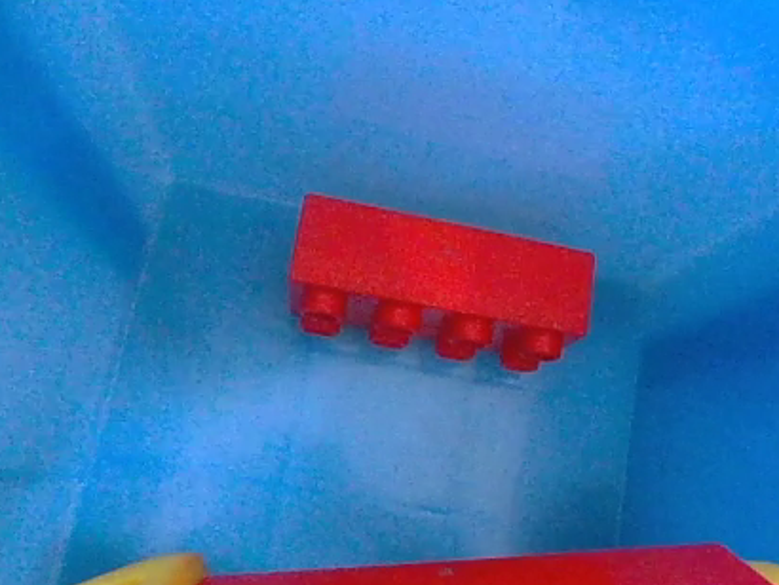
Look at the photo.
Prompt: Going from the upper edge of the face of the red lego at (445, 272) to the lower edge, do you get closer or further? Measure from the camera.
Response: Closer.

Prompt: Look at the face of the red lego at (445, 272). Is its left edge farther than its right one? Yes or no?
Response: No.

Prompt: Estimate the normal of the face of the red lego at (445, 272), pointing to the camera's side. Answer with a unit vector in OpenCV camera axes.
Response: [0.10, -0.17, -0.98]

